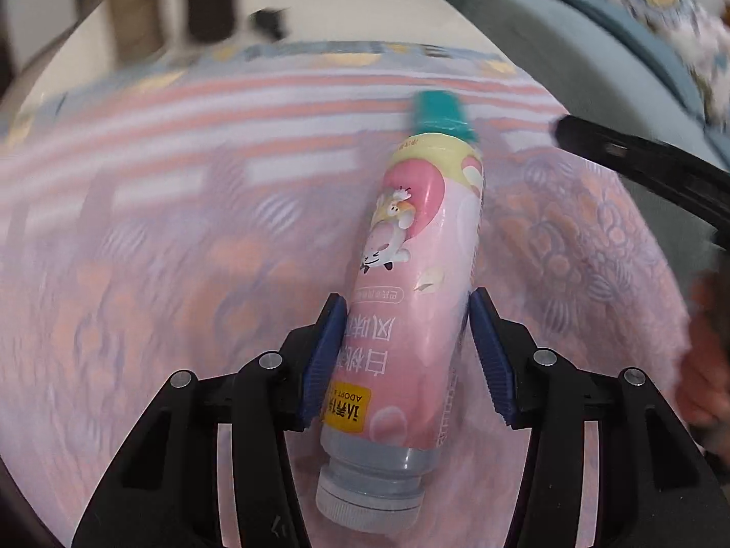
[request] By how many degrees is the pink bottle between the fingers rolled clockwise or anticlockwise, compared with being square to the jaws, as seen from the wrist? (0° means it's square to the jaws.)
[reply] Clockwise by 14°
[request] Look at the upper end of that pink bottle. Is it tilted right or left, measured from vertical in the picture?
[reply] Right
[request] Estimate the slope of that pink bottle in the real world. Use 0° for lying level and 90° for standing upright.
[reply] 8°
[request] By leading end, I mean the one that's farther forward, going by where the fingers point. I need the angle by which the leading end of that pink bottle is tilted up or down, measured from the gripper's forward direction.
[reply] Up by 47°
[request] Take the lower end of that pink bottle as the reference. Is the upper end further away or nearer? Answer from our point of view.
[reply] Further away
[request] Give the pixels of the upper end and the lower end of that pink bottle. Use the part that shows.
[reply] (x=447, y=91) and (x=361, y=531)
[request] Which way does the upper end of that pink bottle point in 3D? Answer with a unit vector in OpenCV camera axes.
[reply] x=0.23, y=-0.93, z=0.27
